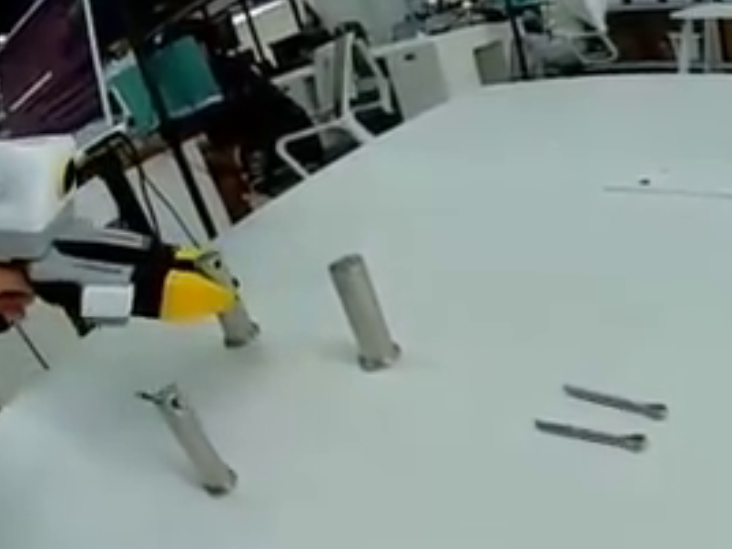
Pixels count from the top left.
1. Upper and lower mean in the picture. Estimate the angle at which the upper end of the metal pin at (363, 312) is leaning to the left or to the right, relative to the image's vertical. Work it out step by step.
Ends: upper (343, 256); lower (383, 368)
Result: left by 20°
